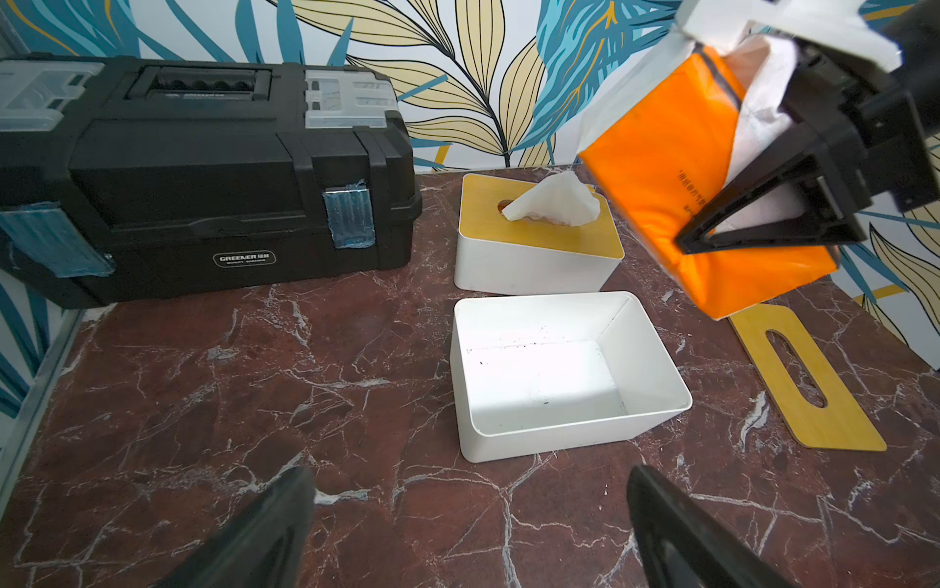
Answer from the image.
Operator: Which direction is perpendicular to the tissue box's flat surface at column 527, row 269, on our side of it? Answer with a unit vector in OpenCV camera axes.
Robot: x=-0.02, y=0.80, z=-0.60
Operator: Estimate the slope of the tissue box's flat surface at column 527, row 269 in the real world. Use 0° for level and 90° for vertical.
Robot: 88°
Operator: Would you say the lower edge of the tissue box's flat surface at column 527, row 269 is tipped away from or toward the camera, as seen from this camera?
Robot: away
